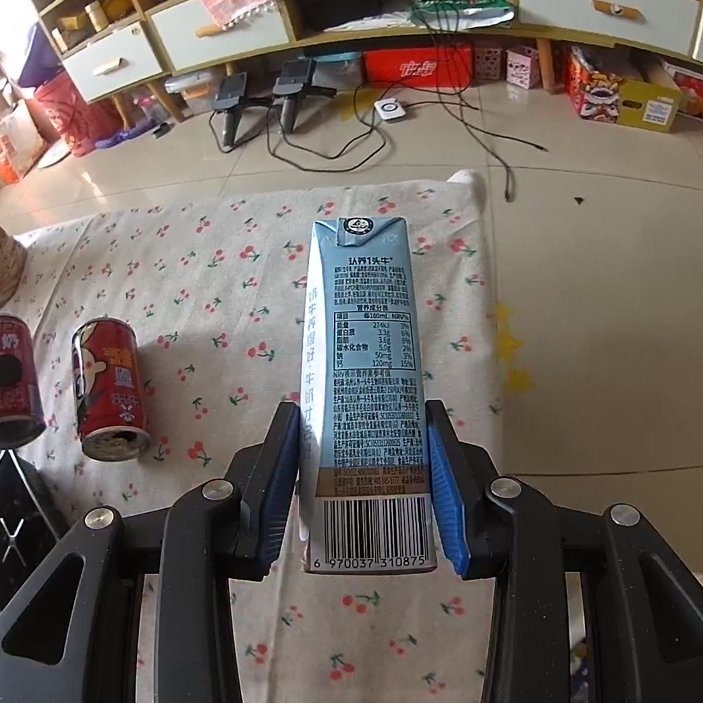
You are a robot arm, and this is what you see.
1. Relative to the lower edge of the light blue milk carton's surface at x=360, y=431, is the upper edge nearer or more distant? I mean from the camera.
More distant.
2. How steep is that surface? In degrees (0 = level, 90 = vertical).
11°.
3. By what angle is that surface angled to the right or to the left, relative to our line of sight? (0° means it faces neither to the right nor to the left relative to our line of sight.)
0°.
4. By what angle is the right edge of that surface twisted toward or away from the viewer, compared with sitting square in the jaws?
0°.
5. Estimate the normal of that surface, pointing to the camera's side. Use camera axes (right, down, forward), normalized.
[-0.01, -0.42, -0.91]
